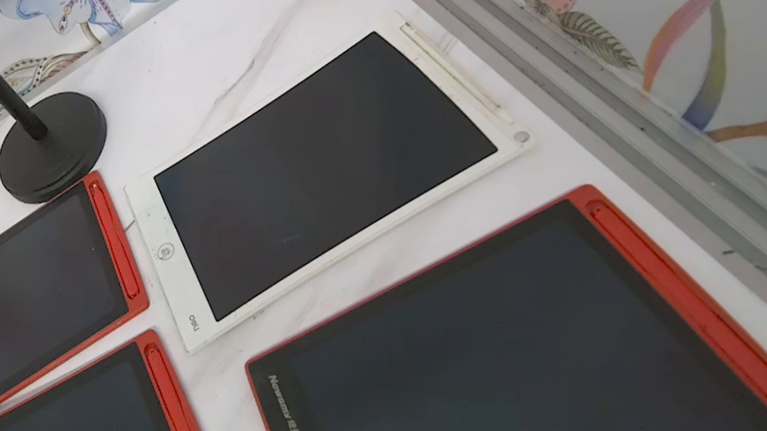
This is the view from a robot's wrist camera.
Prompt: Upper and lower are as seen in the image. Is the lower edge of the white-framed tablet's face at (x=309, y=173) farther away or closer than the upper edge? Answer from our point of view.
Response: Closer

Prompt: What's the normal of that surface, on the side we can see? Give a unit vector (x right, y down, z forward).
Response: (-0.09, -0.53, -0.84)

